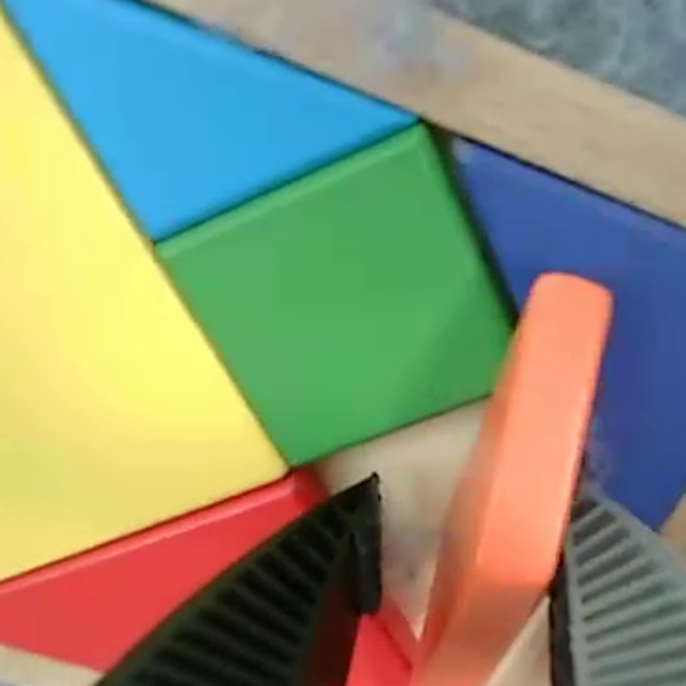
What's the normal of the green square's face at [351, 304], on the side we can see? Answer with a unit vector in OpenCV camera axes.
x=-0.13, y=0.46, z=-0.88
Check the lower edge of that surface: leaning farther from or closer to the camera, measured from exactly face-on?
farther
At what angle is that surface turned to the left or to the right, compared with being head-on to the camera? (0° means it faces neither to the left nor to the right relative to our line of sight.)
left by 8 degrees
